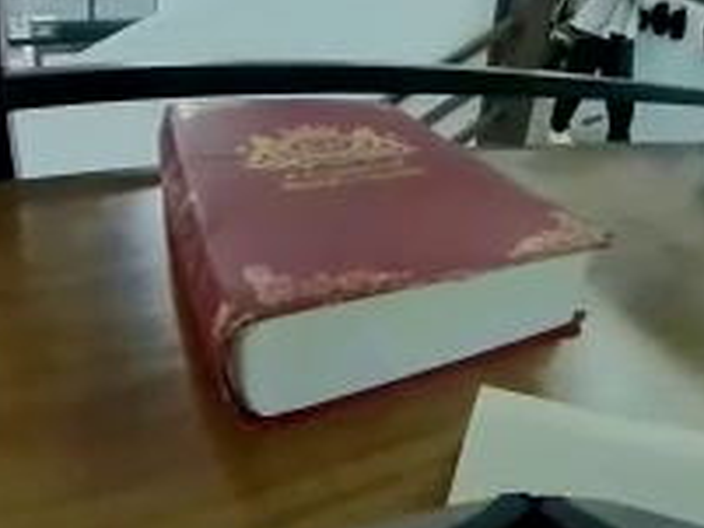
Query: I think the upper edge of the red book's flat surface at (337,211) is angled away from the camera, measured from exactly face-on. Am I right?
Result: Yes
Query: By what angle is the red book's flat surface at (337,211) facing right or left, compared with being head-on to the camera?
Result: 3° right
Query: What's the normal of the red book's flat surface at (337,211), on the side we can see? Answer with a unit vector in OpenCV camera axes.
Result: (0.02, -0.87, -0.50)
